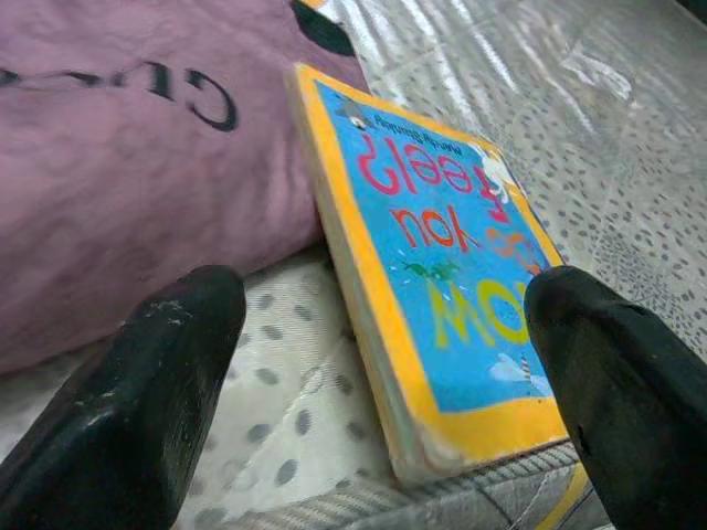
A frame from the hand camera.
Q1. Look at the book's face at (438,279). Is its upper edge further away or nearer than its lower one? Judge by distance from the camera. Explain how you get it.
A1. Normal (right, down, forward): x=0.55, y=-0.56, z=-0.62
Result: further away

